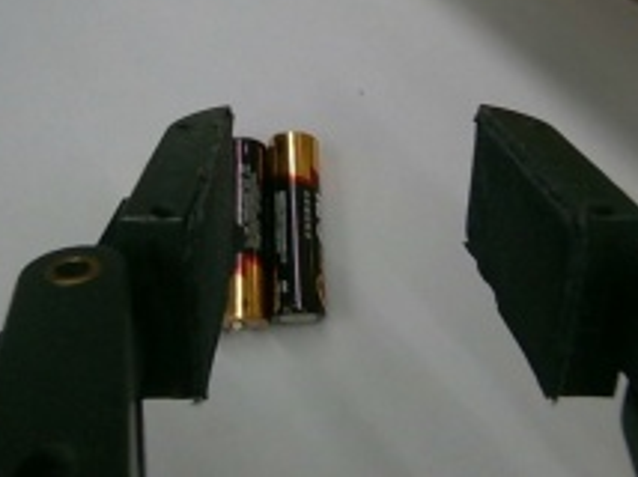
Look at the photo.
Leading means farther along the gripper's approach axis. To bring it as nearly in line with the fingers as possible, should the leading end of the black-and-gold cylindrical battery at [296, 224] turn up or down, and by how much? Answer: Turn it 44° down
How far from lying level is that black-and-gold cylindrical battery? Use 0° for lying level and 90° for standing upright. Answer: 3°
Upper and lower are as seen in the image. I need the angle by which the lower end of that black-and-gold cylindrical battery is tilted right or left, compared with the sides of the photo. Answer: 4° right
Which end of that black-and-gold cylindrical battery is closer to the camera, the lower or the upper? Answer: The lower end
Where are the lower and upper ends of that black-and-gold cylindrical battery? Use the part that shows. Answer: [303, 320] and [289, 132]
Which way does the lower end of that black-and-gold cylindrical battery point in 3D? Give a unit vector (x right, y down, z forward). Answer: [0.08, 0.95, -0.29]
